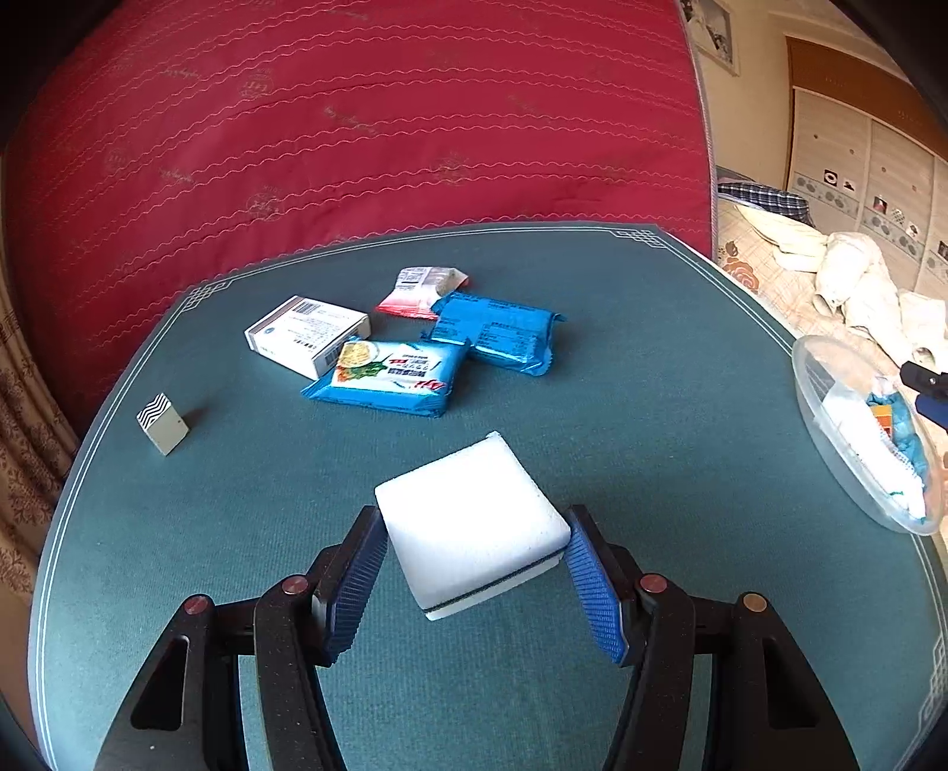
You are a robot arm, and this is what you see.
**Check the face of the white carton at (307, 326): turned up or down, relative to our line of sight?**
Up

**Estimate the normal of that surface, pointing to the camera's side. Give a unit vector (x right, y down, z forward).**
[-0.03, -0.73, -0.68]

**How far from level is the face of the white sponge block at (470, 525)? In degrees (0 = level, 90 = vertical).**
1 deg

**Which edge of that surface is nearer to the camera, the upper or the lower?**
The lower edge

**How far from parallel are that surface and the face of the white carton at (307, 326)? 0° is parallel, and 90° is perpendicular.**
1 deg

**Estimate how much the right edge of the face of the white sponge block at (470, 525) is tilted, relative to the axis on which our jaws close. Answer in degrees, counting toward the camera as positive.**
3

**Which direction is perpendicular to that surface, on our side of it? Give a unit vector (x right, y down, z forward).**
[-0.04, -0.73, -0.69]

